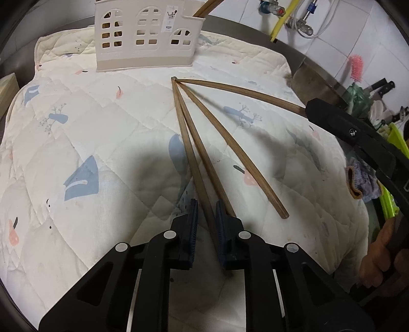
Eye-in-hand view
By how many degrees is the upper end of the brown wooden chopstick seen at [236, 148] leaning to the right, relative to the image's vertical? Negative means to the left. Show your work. Ends: upper [180, 83]; lower [287, 218]
Result: -38
